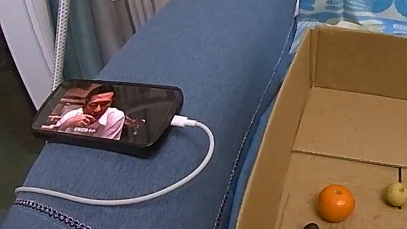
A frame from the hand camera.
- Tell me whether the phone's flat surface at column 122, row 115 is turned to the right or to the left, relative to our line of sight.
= Left
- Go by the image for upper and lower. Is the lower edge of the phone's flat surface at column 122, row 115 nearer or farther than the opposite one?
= Nearer
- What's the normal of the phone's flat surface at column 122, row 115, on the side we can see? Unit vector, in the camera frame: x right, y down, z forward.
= (-0.14, -0.73, -0.66)
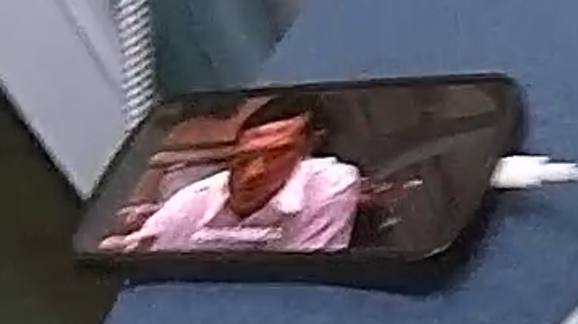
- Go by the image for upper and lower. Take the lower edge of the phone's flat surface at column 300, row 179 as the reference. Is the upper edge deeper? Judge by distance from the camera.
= Yep
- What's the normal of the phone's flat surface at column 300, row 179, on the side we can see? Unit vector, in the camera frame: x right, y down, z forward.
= (-0.43, -0.70, -0.57)
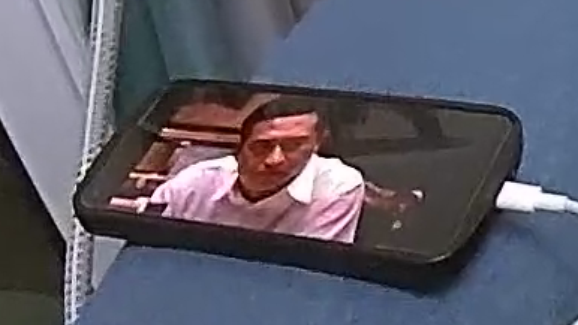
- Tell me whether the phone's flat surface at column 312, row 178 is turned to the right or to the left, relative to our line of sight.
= Left
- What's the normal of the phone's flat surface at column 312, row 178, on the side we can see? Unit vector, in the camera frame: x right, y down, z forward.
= (-0.26, -0.75, -0.61)
